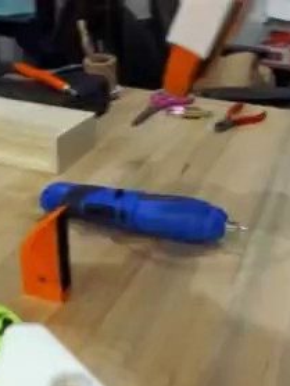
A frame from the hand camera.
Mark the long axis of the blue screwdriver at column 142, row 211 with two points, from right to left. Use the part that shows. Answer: column 243, row 230 and column 41, row 193
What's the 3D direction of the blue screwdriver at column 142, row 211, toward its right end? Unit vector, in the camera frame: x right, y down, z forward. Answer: x=0.94, y=0.16, z=-0.30
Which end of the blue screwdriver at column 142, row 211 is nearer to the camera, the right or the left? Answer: The right end
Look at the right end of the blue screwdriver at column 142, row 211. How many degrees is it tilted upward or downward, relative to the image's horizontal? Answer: Downward by 10 degrees
